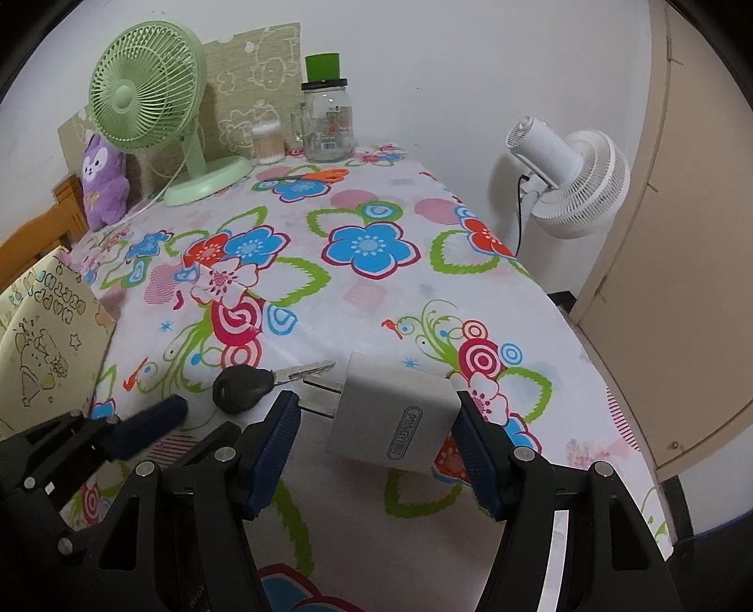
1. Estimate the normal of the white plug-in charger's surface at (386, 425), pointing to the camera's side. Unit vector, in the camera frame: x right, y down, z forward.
x=-0.01, y=0.13, z=-0.99
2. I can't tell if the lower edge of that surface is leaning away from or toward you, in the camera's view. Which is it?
Away from me
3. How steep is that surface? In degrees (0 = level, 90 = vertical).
51°
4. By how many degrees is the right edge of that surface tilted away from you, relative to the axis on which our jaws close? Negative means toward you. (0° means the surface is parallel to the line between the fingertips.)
-1
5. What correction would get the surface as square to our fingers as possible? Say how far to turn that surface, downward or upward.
Turn it 4° downward
